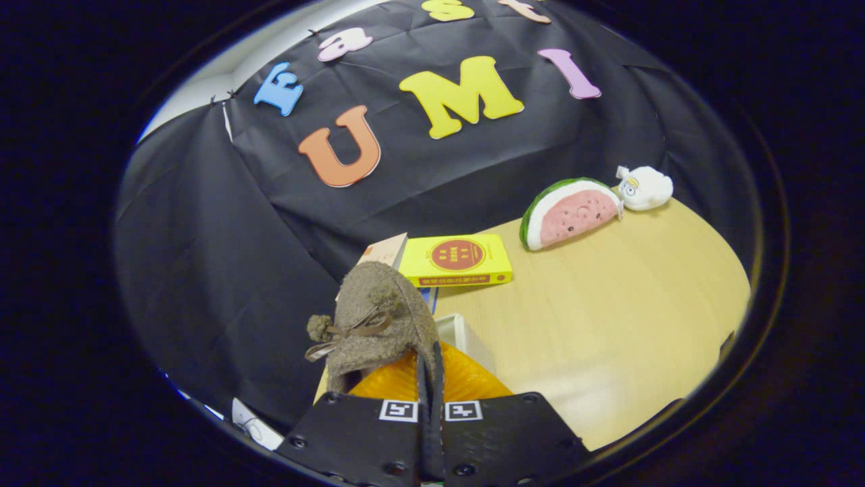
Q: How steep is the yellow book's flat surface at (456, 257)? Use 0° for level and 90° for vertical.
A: 20°
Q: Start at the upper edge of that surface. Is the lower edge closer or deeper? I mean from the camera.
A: closer
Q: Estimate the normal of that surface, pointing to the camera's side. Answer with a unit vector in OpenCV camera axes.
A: (-0.11, -0.79, -0.60)
